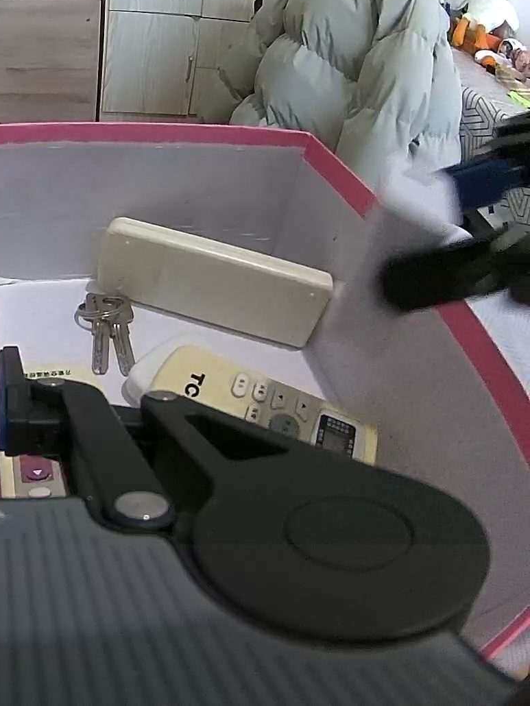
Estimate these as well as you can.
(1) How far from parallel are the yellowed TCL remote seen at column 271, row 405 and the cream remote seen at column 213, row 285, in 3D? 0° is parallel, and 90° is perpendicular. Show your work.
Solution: Ends: left column 161, row 358; right column 379, row 450
Axis, right to left (right, down, forward): x=-0.91, y=-0.38, z=-0.13
Other ends: right column 324, row 319; left column 99, row 251
Other axis, left to right: x=0.93, y=0.28, z=0.23
Result: 8°
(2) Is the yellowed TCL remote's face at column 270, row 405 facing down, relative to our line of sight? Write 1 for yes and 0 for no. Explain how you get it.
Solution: Normal (right, down, forward): x=0.36, y=-0.60, z=-0.71
Result: 0
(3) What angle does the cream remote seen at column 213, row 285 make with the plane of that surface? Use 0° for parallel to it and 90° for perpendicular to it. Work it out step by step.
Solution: Ends: right column 324, row 319; left column 99, row 251
Axis, left to right (right, down, forward): x=0.93, y=0.28, z=0.23
Other normal: x=0.36, y=-0.60, z=-0.71
Result: 0°
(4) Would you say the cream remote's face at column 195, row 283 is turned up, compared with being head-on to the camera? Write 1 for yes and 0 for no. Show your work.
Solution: Normal (right, down, forward): x=-0.04, y=0.69, z=-0.72
Result: 0
